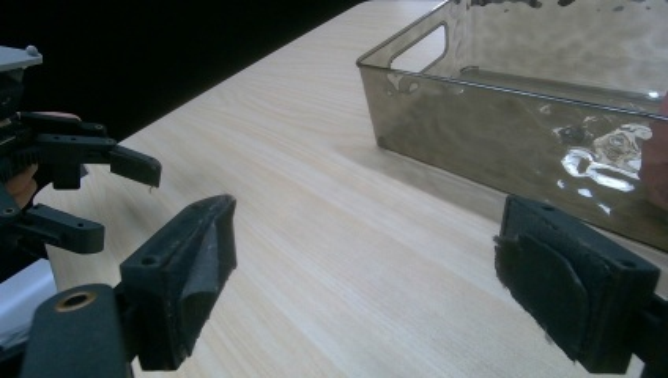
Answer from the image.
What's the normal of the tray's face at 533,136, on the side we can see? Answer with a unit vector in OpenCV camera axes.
[-0.68, 0.64, -0.35]
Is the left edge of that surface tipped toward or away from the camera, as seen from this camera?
away from the camera
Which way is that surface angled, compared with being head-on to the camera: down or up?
down
